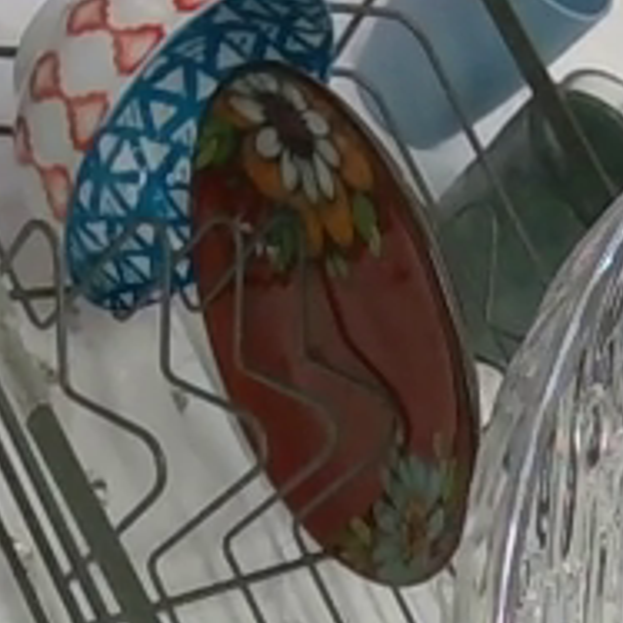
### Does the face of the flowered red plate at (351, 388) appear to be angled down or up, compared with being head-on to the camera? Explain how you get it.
Normal (right, down, forward): [-0.74, 0.15, -0.65]
Result: Down

